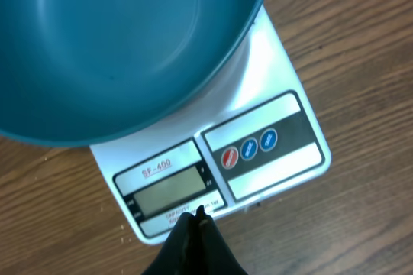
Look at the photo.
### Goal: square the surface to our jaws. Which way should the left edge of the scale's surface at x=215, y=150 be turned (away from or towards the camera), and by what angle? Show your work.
Normal (right, down, forward): x=-0.06, y=0.14, z=-0.99
Line between the fingertips: x=1.00, y=0.01, z=0.03
Result: turn it towards the camera by 5 deg

